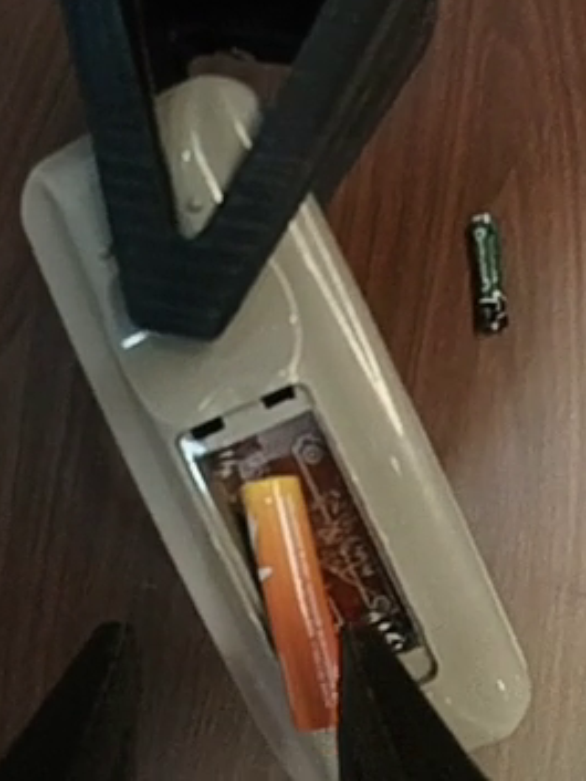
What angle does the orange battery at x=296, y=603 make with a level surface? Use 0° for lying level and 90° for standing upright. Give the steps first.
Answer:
Ends: lower x=323, y=728; upper x=269, y=478
Axis, upper to lower (right, down, forward): (0.21, 0.98, -0.04)
Up: (-0.15, -0.22, -0.96)
Result: 12°
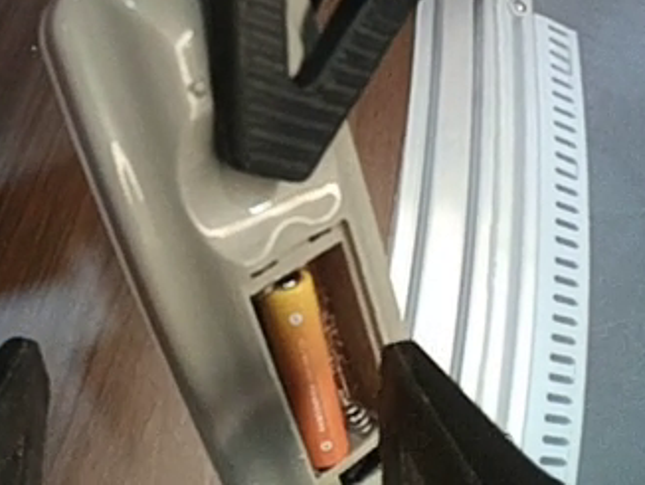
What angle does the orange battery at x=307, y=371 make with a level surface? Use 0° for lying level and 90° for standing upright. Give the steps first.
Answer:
Ends: upper x=280, y=276; lower x=334, y=467
Axis, lower to upper (right, down, forward): (-0.24, -0.91, -0.34)
Up: (0.38, -0.28, -0.88)
Result: 28°
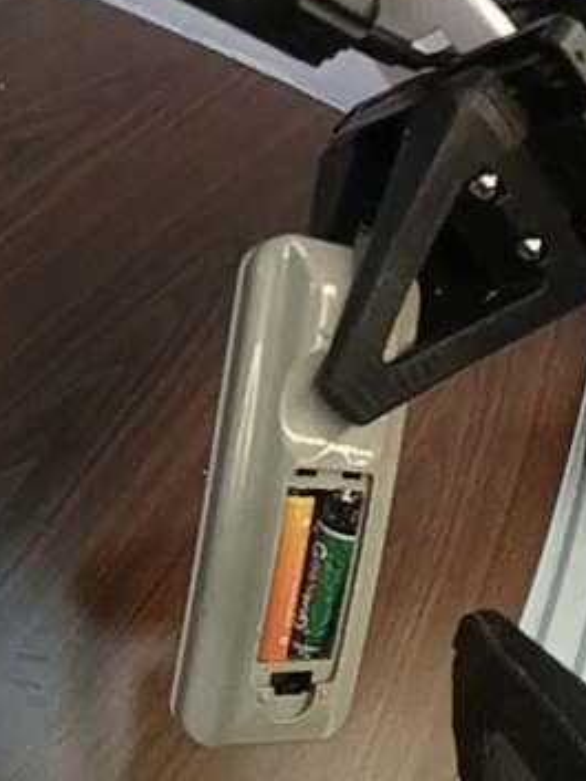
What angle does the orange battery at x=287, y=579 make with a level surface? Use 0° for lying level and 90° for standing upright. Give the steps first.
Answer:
Ends: upper x=302, y=495; lower x=270, y=663
Axis, lower to upper (right, down, forward): (0.14, -0.99, -0.01)
Up: (0.29, -0.60, -0.75)
Result: 40°
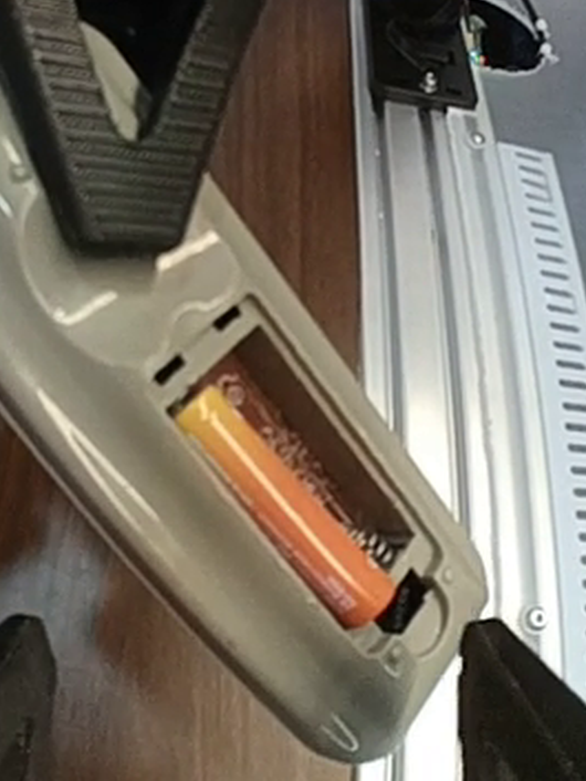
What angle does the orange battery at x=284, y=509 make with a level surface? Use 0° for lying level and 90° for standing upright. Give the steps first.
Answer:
Ends: upper x=192, y=400; lower x=379, y=616
Axis, lower to upper (right, down, forward): (-0.62, -0.76, -0.17)
Up: (0.20, -0.43, -0.88)
Result: 21°
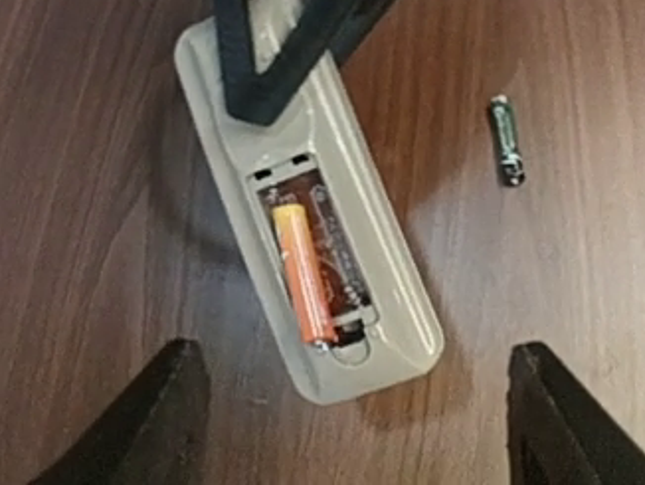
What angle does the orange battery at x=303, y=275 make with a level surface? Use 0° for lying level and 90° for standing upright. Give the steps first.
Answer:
Ends: upper x=286, y=204; lower x=321, y=347
Axis, lower to upper (right, down, forward): (-0.23, -0.97, 0.11)
Up: (-0.18, -0.20, -0.96)
Result: 8°
